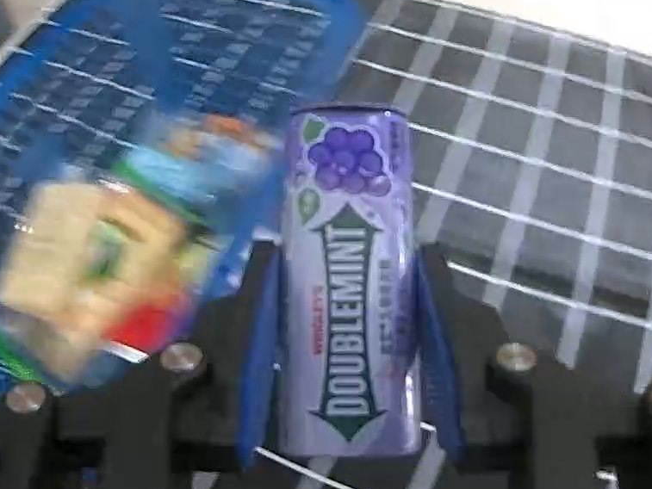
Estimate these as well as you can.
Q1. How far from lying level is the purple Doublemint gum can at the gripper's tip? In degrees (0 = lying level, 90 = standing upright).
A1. 22 degrees

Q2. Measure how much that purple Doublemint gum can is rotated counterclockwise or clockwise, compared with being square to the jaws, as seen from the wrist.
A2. 0 degrees

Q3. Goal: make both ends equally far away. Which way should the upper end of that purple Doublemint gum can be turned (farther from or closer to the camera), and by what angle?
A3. Turn it 2 degrees closer to the camera

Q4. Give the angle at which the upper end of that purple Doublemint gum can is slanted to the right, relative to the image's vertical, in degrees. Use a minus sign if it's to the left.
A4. 0

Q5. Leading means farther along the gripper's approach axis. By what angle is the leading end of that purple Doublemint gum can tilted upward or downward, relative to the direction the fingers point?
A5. 56 degrees up

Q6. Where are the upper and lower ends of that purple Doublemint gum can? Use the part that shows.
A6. <349, 105> and <349, 458>

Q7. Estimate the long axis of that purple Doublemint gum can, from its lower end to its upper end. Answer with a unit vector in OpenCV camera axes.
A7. [0.01, -0.99, 0.10]

